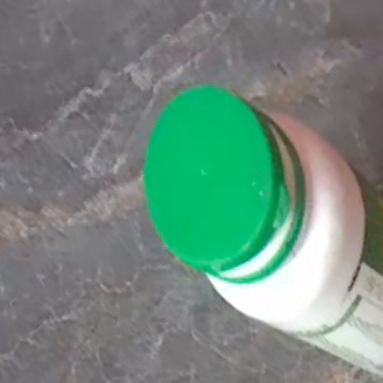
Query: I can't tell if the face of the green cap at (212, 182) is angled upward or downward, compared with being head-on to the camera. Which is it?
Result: Up
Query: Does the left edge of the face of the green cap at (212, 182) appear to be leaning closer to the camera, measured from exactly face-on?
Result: No
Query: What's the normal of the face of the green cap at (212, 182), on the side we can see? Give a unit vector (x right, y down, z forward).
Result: (-0.60, -0.24, -0.76)
